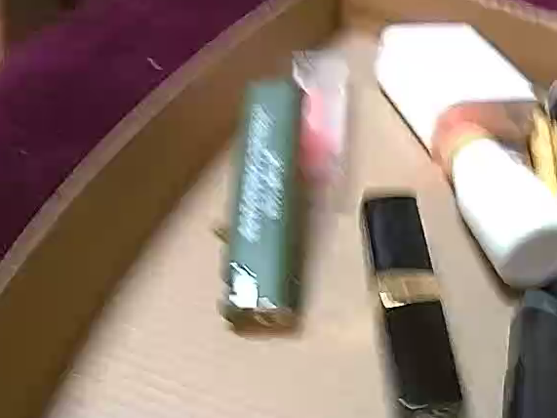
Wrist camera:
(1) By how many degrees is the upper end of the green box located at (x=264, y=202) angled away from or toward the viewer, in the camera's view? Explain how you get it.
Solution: Ends: upper (x=276, y=78); lower (x=260, y=326)
Axis, lower to upper (right, down, forward): [0.02, -0.86, 0.50]
Result: away from the viewer by 32 degrees
